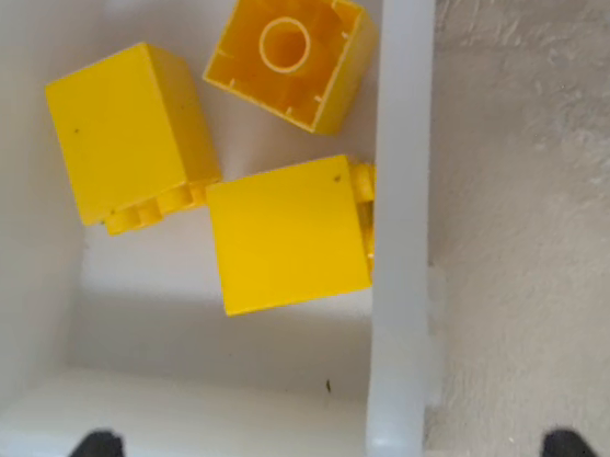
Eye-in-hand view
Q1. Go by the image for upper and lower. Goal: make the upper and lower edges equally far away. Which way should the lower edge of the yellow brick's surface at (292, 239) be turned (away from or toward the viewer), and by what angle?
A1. turn it 6° toward the viewer

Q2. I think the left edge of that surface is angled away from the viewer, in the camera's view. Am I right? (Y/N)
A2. Y

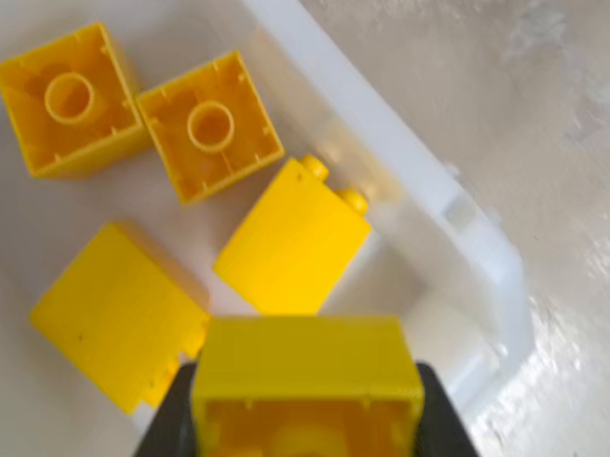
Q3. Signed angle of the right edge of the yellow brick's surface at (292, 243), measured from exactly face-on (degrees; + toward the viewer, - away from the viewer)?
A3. -6

